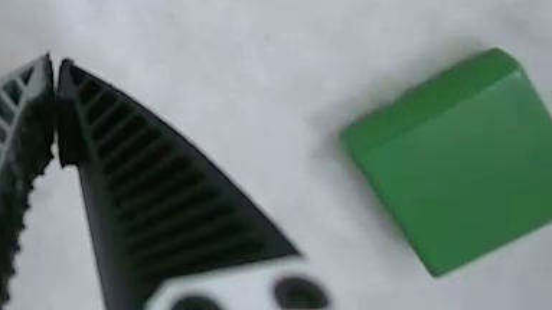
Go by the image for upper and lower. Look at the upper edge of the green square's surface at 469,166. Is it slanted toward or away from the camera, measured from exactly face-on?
Toward.
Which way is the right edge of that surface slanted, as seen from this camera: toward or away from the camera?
Away.
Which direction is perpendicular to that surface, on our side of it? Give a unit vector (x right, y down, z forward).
x=0.13, y=0.43, z=-0.89
